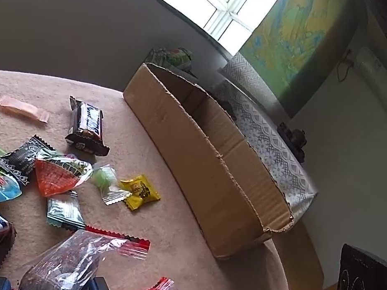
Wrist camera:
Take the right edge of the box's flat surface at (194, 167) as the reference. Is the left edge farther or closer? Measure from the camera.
Farther
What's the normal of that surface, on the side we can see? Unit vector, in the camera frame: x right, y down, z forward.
(-0.65, -0.02, -0.76)
